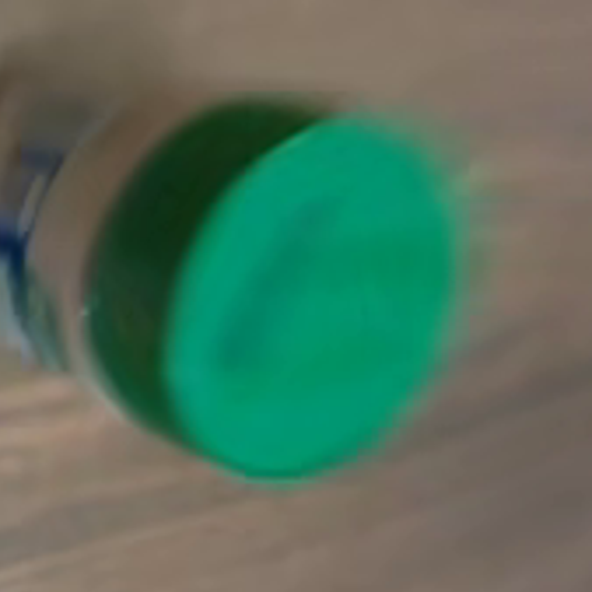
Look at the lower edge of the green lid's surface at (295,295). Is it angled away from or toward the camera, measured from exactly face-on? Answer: Away
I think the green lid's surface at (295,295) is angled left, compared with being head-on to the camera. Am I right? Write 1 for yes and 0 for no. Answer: 0
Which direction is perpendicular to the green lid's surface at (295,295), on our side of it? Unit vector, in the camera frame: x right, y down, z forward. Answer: [0.69, 0.25, -0.67]
